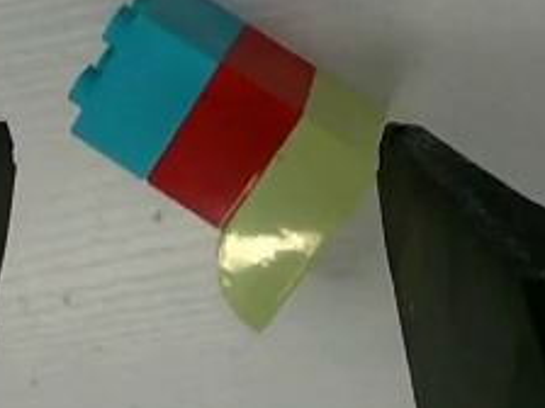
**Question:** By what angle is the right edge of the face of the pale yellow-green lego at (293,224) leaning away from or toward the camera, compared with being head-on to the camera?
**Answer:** 8 degrees toward the camera

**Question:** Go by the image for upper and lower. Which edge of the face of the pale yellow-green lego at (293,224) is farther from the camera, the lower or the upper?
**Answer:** the lower edge

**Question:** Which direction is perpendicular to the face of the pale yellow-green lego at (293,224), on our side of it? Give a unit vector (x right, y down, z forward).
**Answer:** (-0.15, 0.42, -0.90)

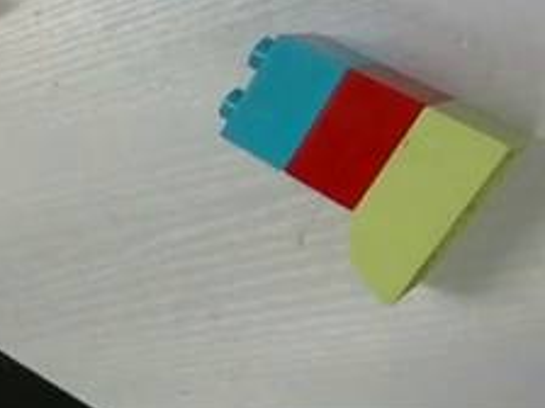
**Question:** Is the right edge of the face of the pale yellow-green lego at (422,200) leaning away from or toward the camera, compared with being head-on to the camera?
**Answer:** toward the camera

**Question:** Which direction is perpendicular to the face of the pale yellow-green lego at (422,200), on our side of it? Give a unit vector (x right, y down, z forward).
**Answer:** (-0.32, 0.13, -0.94)

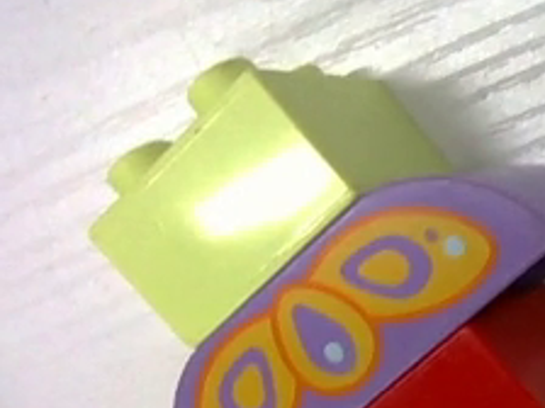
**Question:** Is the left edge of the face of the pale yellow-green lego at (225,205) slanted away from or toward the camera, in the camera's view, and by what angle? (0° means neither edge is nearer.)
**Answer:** 35 degrees away from the camera

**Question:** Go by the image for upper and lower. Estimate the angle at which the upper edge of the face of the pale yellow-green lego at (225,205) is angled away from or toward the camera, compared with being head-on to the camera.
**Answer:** 8 degrees toward the camera

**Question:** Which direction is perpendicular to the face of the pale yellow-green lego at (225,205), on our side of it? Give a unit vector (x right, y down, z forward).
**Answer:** (-0.54, 0.11, -0.84)

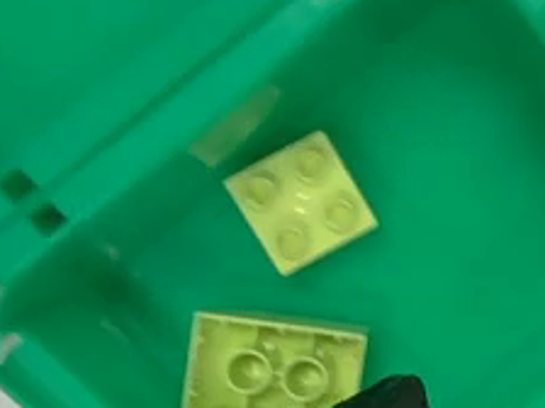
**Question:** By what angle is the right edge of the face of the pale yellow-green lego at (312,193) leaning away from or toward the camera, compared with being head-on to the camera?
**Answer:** 7 degrees toward the camera

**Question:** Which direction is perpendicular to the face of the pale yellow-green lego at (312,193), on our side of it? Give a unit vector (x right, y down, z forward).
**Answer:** (-0.16, 0.01, -0.99)

